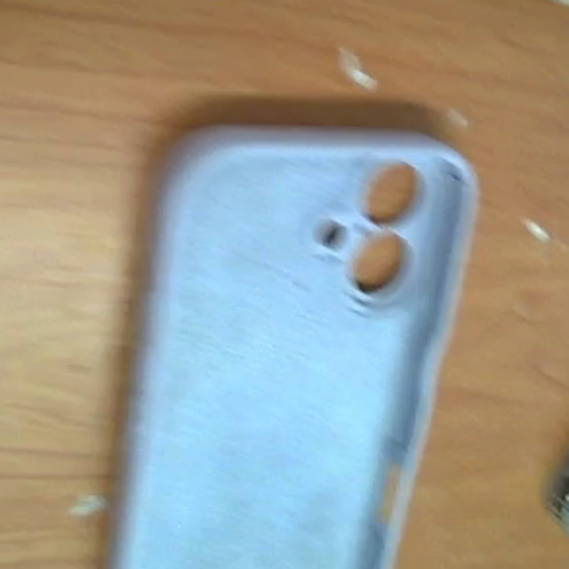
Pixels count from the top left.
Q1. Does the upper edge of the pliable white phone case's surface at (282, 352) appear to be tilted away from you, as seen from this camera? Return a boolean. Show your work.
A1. Normal (right, down, forward): (0.46, 0.45, -0.77)
Result: False

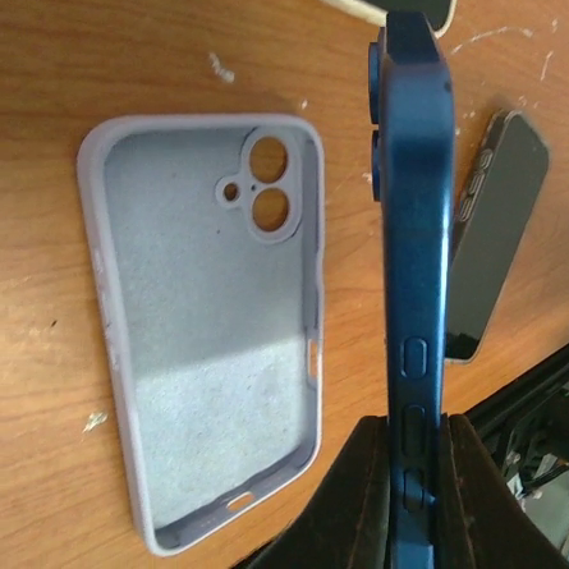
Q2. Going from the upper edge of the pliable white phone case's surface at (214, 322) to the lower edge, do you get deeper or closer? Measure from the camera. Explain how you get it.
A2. Normal (right, down, forward): (0.60, 0.29, -0.74)
Result: Deeper

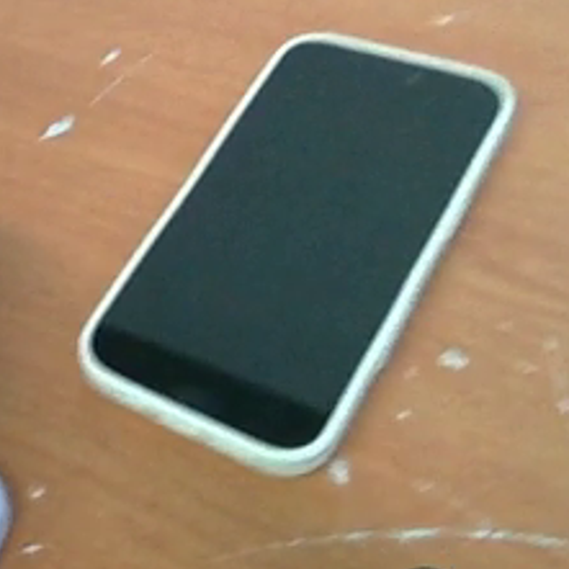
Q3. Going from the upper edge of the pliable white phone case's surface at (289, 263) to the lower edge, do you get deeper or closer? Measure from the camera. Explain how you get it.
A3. Normal (right, down, forward): (0.02, -0.57, -0.82)
Result: Closer

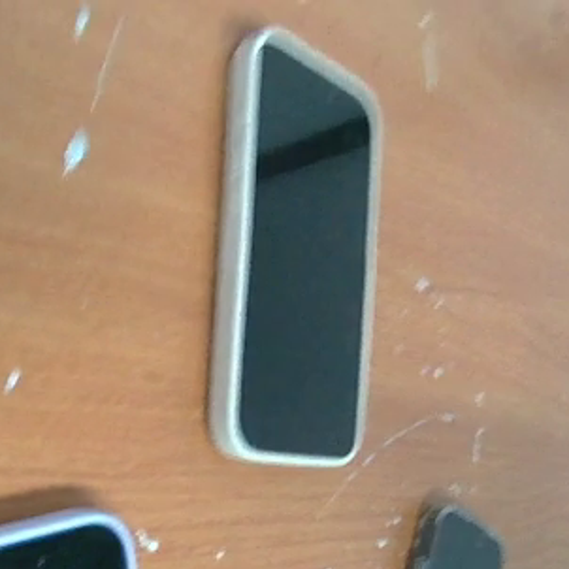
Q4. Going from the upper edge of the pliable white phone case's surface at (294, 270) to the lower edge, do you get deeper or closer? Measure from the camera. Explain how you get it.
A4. Normal (right, down, forward): (0.75, -0.13, -0.65)
Result: Closer

